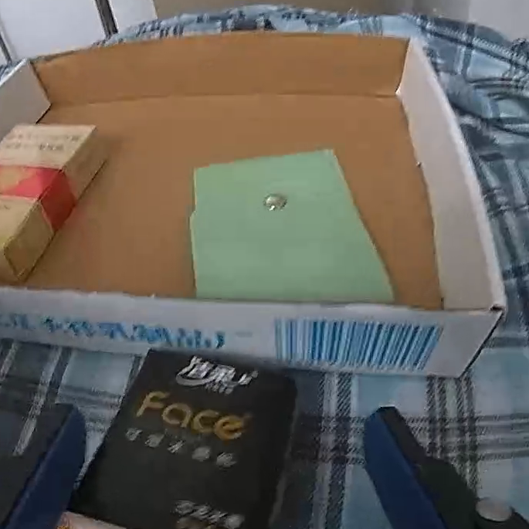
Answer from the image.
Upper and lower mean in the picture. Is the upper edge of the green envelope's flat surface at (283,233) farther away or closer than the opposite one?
farther away
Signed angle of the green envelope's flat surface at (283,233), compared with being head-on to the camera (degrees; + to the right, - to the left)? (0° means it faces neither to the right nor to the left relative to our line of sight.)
-2
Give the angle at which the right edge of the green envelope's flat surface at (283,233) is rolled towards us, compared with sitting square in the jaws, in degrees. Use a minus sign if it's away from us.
7
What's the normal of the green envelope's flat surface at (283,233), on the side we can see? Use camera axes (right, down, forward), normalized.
x=-0.05, y=-0.69, z=-0.72
